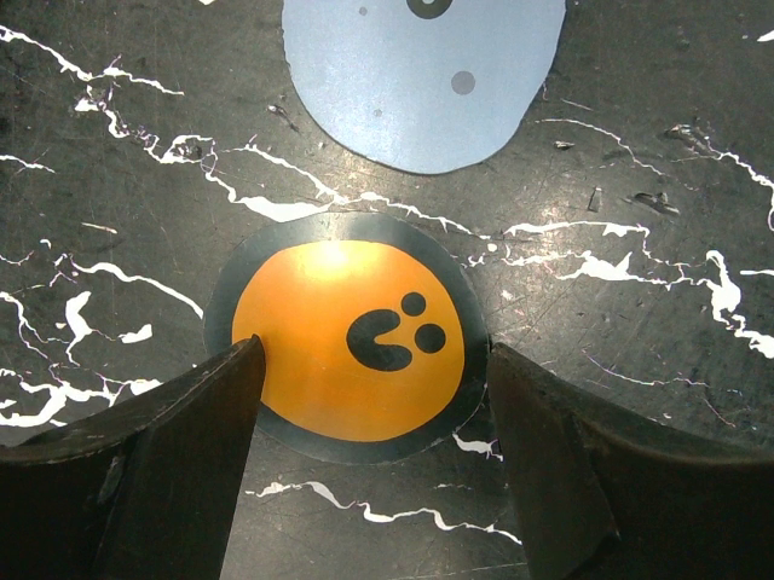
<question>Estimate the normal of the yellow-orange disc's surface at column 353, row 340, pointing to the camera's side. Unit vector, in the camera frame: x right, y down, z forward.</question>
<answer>[-0.01, 0.13, -0.99]</answer>
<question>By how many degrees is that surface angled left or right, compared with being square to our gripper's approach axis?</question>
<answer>2 deg left</answer>
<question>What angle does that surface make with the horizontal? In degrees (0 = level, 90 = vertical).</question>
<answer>1 deg</answer>
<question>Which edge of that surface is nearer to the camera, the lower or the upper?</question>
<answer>Upper</answer>
